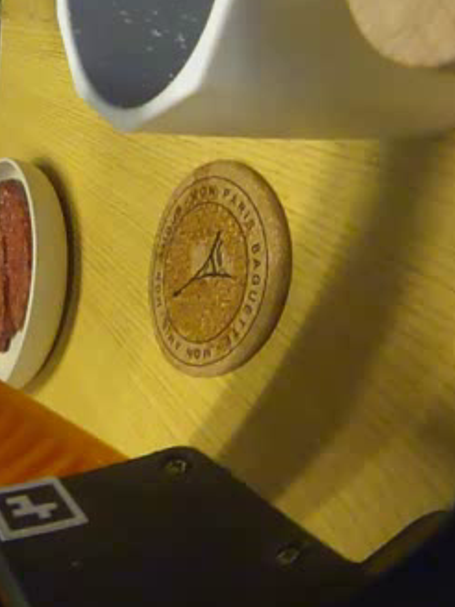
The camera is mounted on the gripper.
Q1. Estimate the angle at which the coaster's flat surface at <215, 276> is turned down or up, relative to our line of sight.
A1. 0 deg.

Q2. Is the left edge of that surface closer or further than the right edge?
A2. Further.

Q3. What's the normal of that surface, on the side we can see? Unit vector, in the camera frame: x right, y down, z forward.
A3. x=-0.81, y=0.02, z=-0.58

